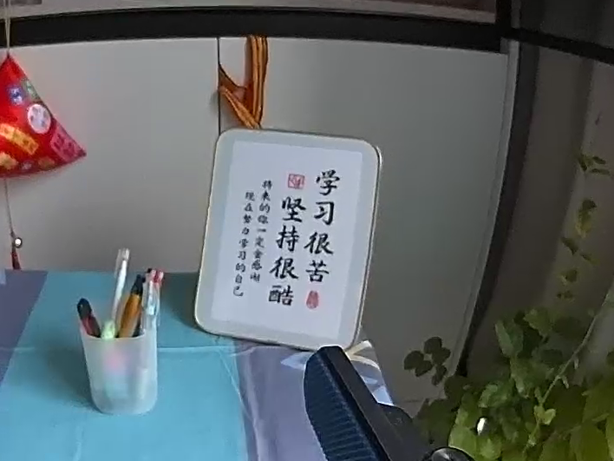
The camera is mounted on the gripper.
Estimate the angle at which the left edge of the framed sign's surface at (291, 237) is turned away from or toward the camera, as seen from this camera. 7° away.
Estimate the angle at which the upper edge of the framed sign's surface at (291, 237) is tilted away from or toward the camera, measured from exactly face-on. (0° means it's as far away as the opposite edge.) 1° away.
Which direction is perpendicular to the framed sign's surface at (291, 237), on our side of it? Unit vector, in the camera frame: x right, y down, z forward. x=-0.10, y=-0.03, z=-0.99
